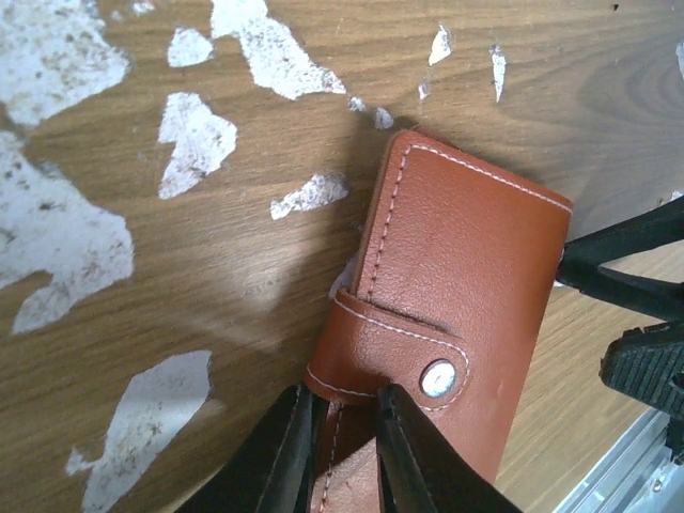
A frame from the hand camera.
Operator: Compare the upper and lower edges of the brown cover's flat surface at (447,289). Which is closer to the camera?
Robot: the upper edge
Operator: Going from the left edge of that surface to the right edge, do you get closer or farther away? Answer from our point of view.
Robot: farther away
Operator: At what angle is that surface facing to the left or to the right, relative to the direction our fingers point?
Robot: 30 degrees to the right
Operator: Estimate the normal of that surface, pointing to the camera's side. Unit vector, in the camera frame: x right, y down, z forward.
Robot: [0.49, 0.15, -0.86]
